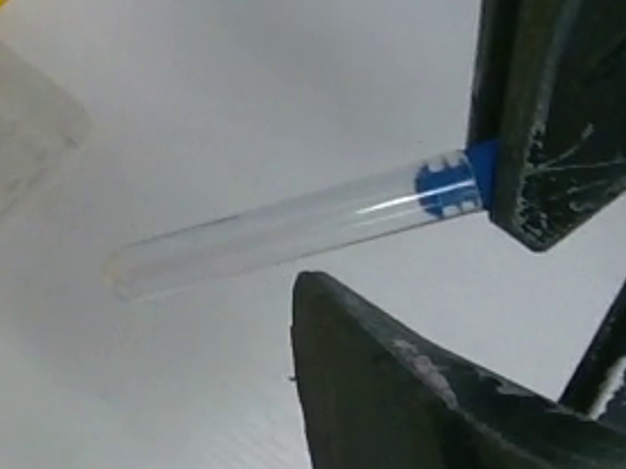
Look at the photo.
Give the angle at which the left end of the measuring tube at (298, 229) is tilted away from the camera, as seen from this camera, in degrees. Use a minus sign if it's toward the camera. -2
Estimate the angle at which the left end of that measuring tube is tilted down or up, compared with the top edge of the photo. Down by 15°.
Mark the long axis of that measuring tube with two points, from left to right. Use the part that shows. (107, 282) and (504, 172)
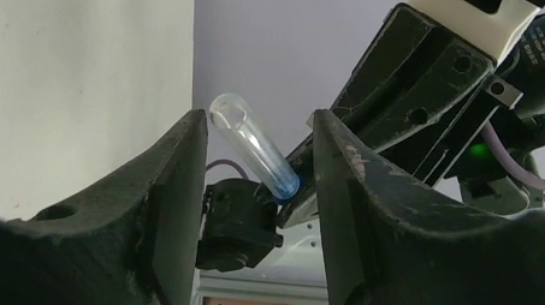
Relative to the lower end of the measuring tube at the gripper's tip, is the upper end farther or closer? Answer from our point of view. Closer.
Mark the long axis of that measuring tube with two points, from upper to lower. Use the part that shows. (218, 96) and (294, 193)
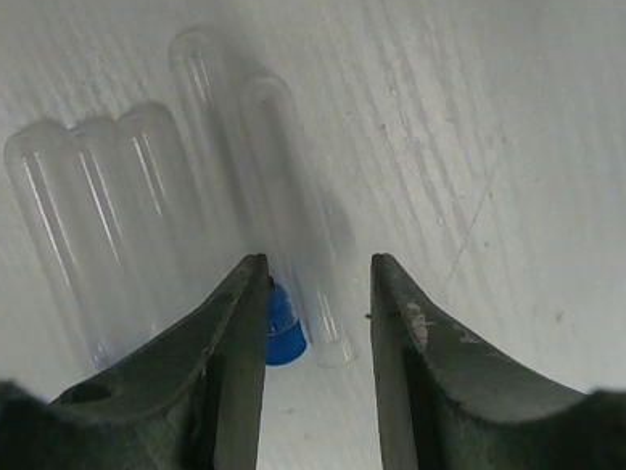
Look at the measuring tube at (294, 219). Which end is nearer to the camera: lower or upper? Upper.
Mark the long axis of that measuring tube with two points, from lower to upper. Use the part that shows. (330, 367) and (259, 74)
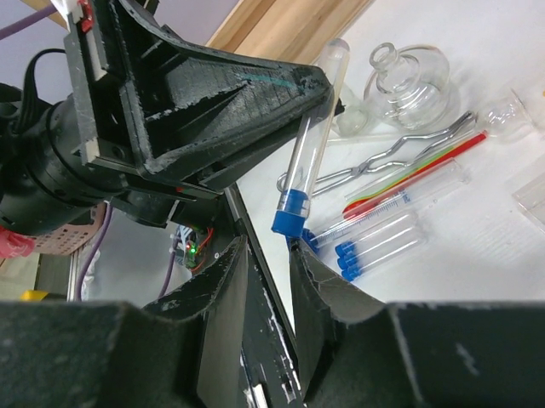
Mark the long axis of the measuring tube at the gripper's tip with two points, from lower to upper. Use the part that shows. (283, 235) and (344, 40)
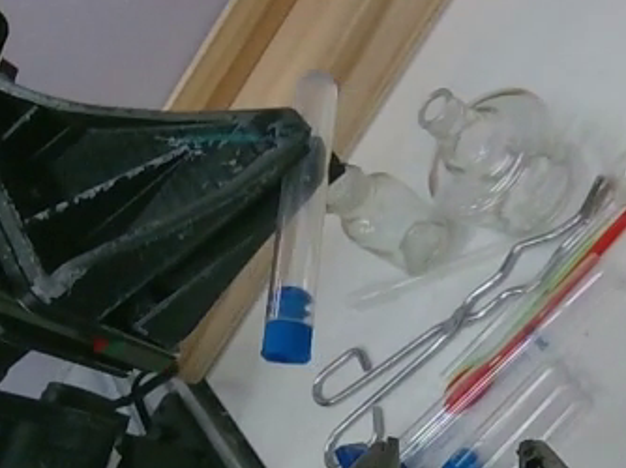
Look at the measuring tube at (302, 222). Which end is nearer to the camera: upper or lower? Lower.
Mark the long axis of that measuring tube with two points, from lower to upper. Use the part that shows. (280, 363) and (326, 73)
